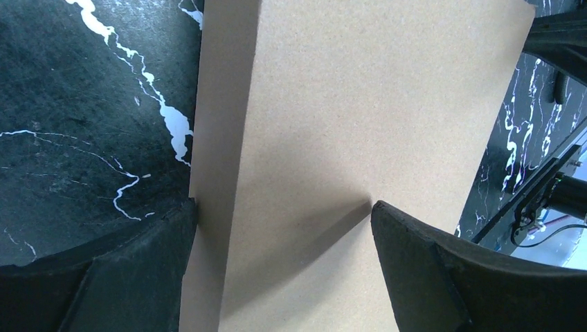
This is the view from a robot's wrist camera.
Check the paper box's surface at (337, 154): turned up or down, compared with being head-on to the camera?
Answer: down
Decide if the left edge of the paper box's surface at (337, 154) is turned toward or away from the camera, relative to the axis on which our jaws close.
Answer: toward
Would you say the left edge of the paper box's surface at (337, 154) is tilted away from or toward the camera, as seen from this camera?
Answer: toward
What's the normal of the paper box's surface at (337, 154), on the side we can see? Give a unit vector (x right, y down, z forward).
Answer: x=0.54, y=0.33, z=-0.77
